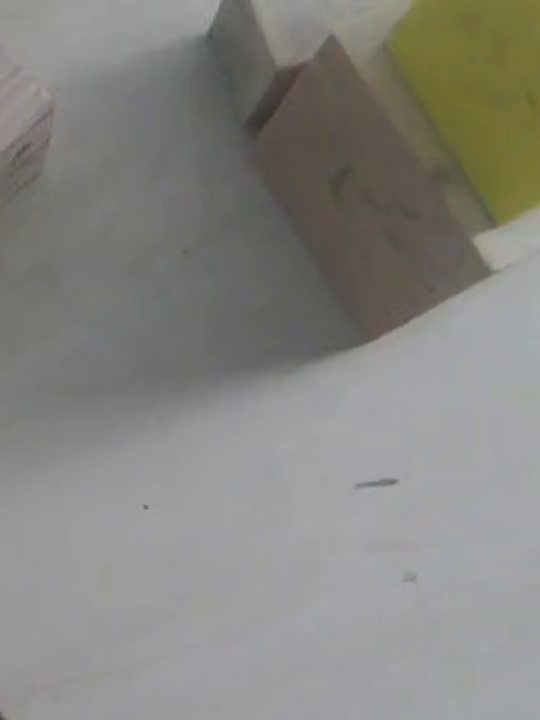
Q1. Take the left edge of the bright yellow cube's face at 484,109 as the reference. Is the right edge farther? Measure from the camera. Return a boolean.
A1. False

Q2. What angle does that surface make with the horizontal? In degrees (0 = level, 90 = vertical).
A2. 89°.

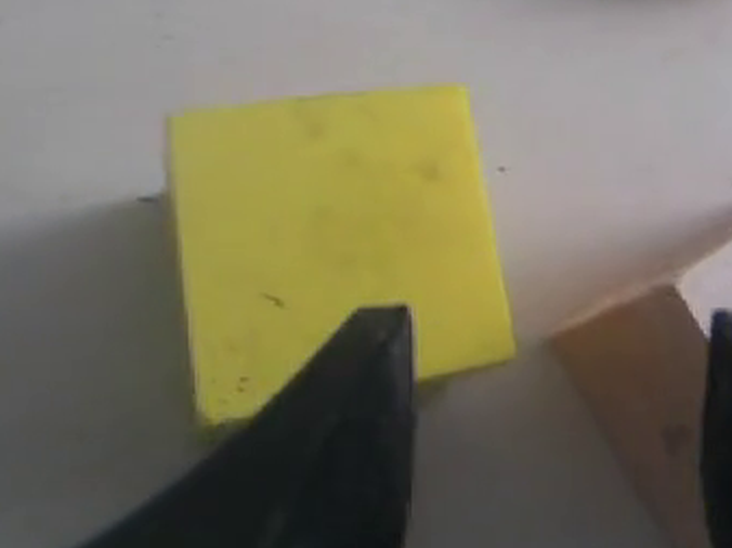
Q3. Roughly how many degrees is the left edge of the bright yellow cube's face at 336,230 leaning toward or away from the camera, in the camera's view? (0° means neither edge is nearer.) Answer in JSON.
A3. {"direction": "toward", "degrees": 7}

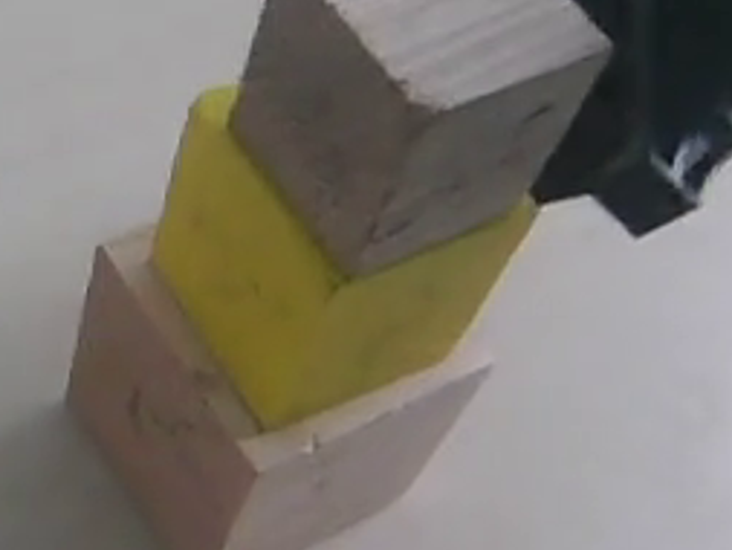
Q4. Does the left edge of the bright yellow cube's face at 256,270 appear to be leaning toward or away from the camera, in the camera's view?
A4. Away.

